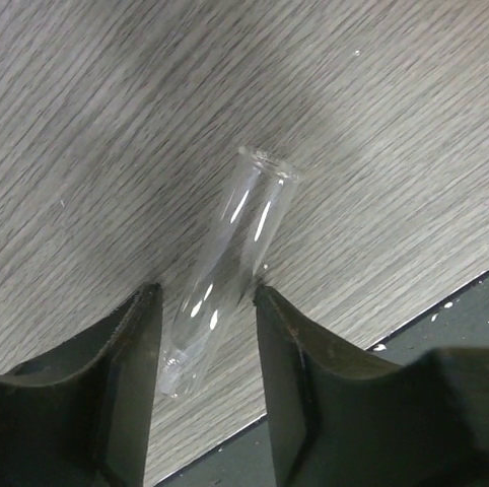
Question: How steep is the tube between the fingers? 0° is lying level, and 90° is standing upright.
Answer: 1 deg.

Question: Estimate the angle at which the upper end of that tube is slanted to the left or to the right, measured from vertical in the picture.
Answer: Right by 26 deg.

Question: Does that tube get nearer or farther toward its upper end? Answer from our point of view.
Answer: Nearer.

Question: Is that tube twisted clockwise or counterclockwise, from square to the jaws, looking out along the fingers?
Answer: CW.

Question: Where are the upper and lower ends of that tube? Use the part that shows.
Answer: 278,158 and 165,394

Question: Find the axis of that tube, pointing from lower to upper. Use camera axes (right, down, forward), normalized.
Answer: (0.41, -0.85, -0.33)

